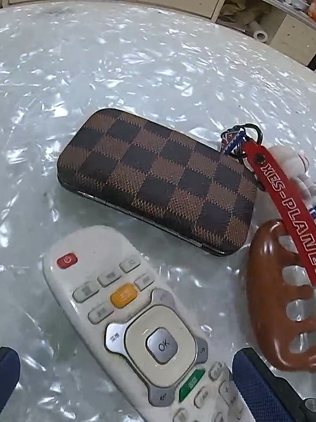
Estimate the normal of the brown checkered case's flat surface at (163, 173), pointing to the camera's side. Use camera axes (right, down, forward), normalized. (0.21, -0.42, -0.88)
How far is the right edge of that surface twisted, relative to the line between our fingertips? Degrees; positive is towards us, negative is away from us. -5
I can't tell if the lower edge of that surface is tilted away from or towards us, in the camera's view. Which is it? Towards
